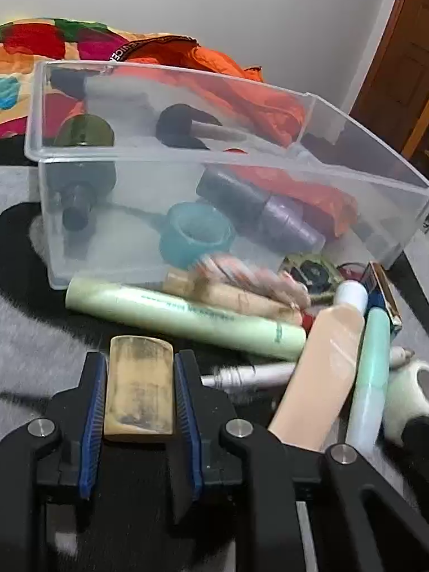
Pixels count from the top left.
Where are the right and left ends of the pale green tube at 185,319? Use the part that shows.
303,346 and 67,289
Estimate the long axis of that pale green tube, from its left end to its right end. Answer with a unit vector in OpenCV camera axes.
x=0.95, y=0.24, z=0.18
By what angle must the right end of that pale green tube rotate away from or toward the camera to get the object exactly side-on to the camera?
Turn it 8° toward the camera
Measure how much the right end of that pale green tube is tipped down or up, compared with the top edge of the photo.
14° down
